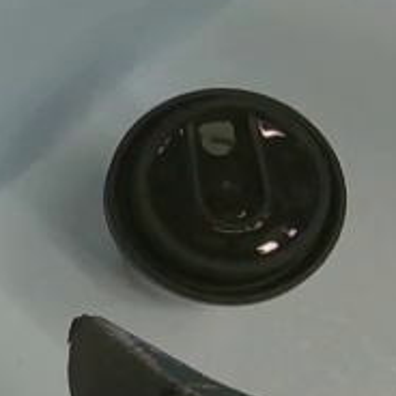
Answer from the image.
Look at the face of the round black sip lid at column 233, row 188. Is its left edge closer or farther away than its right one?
closer

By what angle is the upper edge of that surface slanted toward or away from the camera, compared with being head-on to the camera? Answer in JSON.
{"direction": "away", "degrees": 20}

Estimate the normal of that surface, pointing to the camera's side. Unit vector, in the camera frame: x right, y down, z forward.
(0.17, -0.33, -0.93)

